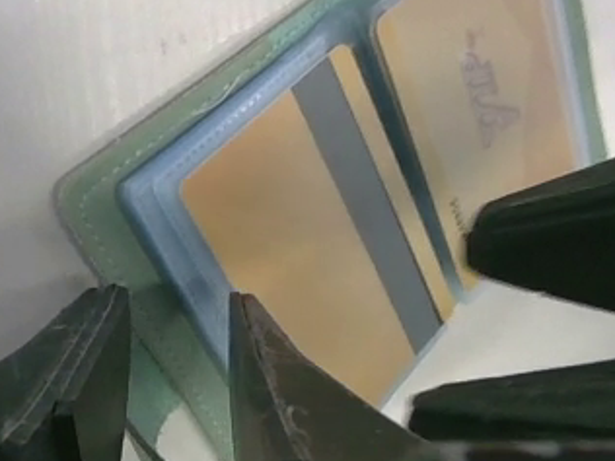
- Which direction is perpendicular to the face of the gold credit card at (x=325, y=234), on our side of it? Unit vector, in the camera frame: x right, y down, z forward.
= x=0.64, y=0.22, z=-0.73
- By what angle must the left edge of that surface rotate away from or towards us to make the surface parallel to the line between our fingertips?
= Turn it away from us by 33 degrees.
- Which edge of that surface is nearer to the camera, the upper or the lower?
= The upper edge.
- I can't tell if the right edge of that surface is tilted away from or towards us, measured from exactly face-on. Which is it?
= Away from us.
